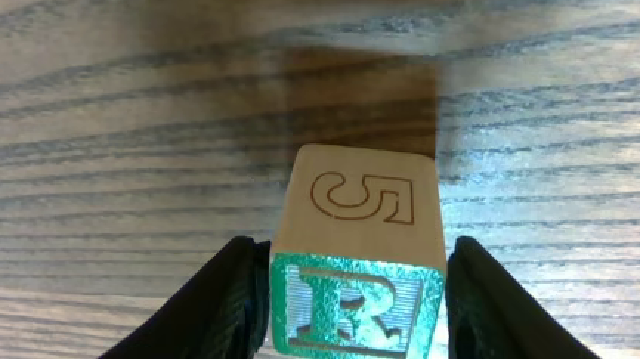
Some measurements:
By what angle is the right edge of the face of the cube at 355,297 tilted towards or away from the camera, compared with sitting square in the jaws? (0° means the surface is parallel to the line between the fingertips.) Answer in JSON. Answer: {"direction": "towards", "degrees": 5}
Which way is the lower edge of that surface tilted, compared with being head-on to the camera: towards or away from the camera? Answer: away
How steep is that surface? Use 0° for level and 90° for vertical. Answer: 6 degrees
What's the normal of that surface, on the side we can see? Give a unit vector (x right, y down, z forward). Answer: (-0.13, 0.55, -0.83)
